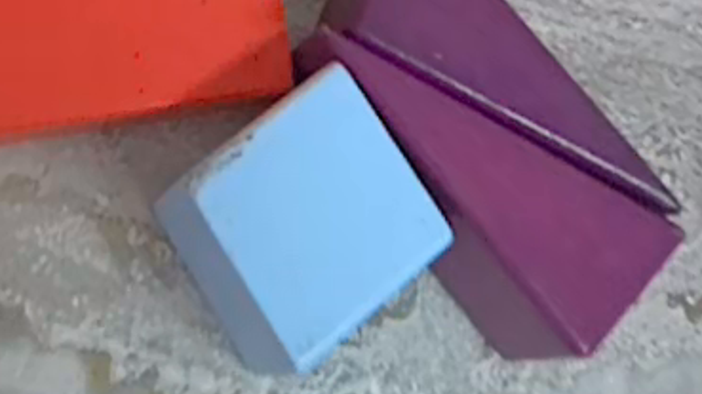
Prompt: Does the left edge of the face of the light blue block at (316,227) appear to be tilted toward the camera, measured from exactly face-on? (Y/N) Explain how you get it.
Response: Normal (right, down, forward): [0.29, -0.11, -0.95]
Result: Y

